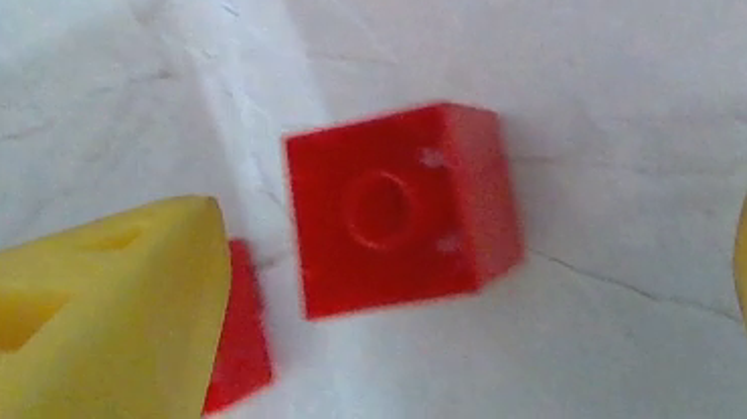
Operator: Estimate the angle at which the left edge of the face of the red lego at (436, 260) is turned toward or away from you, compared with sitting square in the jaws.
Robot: 13 degrees away.
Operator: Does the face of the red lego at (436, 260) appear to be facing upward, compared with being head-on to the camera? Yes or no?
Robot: No.
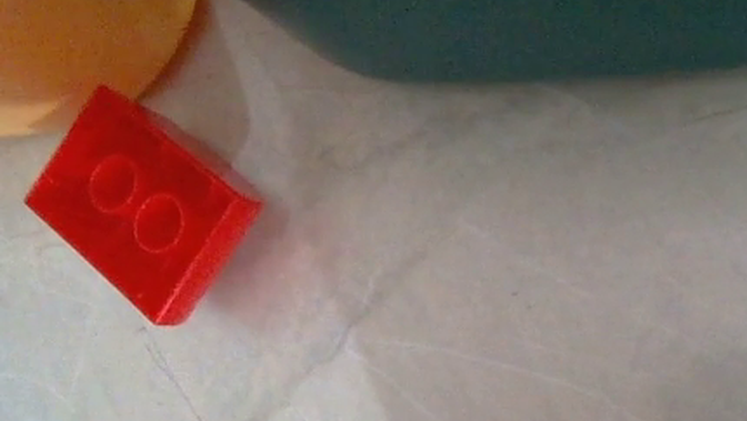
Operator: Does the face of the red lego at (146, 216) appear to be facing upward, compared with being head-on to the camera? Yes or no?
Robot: Yes.
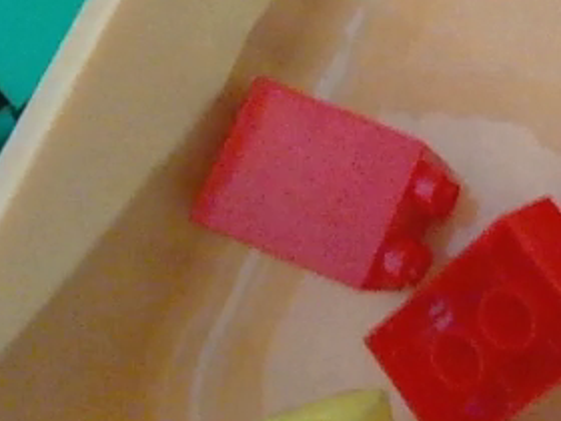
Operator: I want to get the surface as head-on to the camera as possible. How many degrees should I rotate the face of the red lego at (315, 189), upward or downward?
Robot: Turn it 7 degrees down.
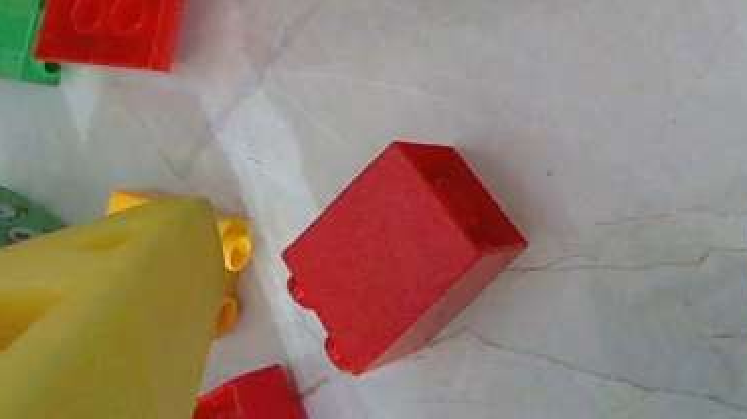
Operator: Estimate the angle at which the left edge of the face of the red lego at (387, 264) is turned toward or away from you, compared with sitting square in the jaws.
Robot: 21 degrees away.
